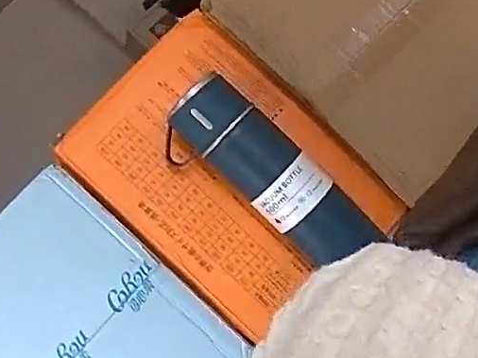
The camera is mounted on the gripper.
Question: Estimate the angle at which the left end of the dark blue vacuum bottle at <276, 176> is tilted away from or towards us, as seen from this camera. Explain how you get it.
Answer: Ends: left <188, 92>; right <363, 263>
Axis, right to left (right, down, forward): [-0.72, -0.69, -0.05]
Result: Towards by 5°

